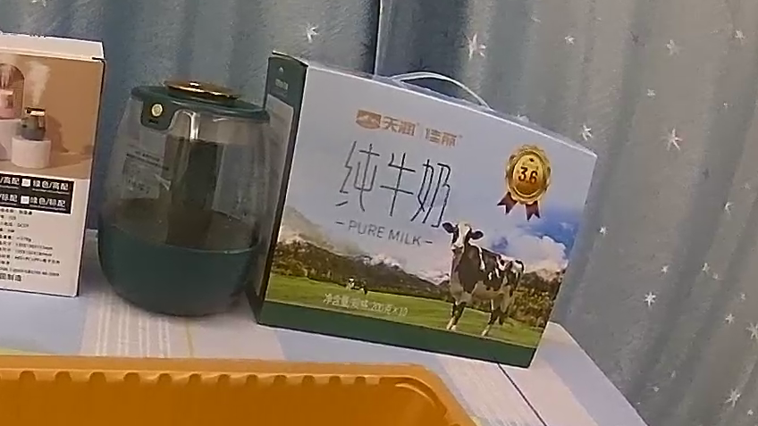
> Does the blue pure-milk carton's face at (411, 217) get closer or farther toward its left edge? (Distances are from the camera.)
Closer
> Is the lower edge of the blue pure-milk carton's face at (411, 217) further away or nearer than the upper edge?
Further away
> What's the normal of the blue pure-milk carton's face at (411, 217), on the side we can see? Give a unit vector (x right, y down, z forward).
(0.34, 0.28, -0.90)
